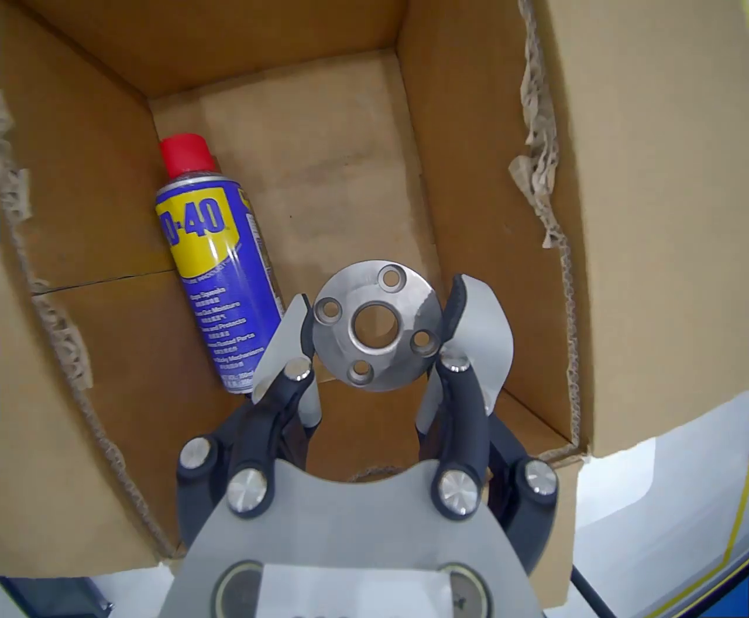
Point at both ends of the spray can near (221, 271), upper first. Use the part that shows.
(188, 133) and (253, 390)
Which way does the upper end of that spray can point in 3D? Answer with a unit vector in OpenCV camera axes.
[-0.17, -0.96, -0.21]
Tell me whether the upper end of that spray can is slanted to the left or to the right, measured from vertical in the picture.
Left.
